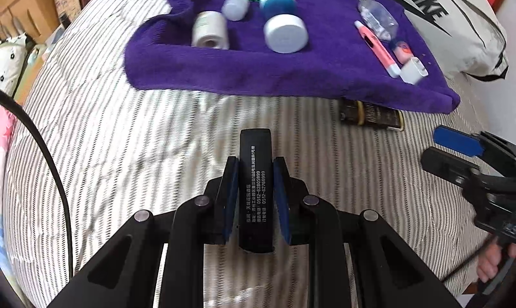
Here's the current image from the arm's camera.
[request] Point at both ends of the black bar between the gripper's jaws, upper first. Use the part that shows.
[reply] (257, 128) and (256, 253)
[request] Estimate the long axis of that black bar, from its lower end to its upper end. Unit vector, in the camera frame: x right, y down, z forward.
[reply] x=0.01, y=-0.95, z=0.30
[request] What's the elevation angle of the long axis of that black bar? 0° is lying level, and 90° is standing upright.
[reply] 2 degrees
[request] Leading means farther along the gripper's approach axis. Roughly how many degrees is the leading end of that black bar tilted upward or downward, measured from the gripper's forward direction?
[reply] 45 degrees upward
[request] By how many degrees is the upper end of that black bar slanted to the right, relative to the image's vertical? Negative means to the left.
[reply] 1
